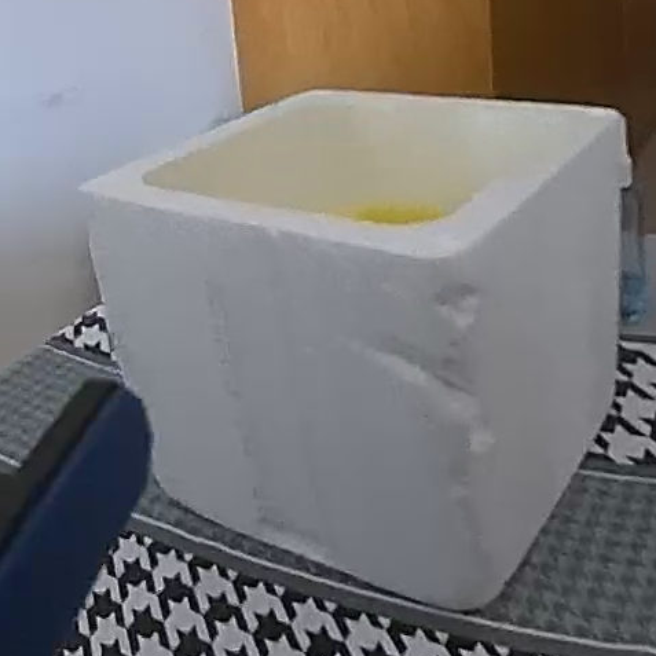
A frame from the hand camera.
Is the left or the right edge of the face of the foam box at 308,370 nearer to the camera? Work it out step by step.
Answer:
Normal (right, down, forward): (-0.55, 0.46, -0.70)
Result: right
